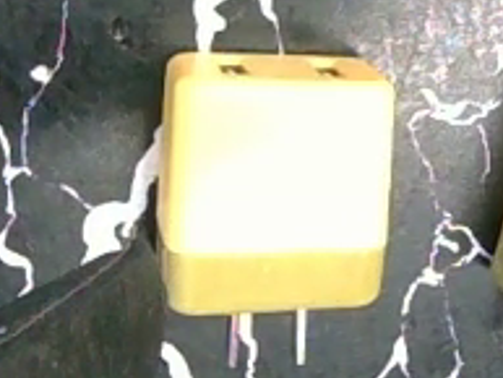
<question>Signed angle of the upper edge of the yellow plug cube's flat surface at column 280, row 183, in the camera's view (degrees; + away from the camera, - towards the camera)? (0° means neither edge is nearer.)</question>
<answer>-15</answer>
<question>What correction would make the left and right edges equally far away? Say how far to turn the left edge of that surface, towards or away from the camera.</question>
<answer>turn it away from the camera by 11°</answer>
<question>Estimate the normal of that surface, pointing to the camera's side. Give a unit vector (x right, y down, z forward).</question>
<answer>x=0.16, y=0.26, z=-0.95</answer>
